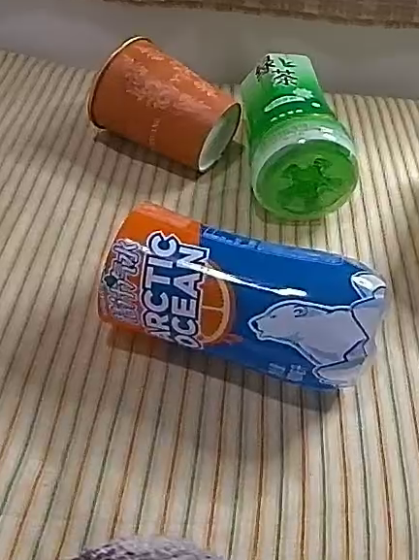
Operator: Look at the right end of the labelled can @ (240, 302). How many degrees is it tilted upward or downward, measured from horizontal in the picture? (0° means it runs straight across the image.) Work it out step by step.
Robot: Ends: right (378, 339); left (105, 255)
Result: 17 degrees down
